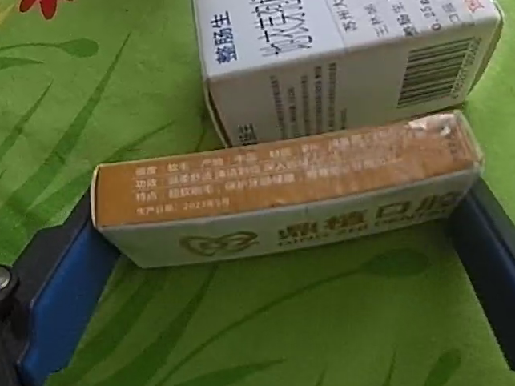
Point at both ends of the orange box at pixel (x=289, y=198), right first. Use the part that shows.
(x=481, y=157) and (x=93, y=223)
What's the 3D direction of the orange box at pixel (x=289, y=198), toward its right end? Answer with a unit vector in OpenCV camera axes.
[0.99, -0.16, -0.04]
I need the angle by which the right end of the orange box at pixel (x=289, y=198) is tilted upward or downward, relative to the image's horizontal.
10° upward
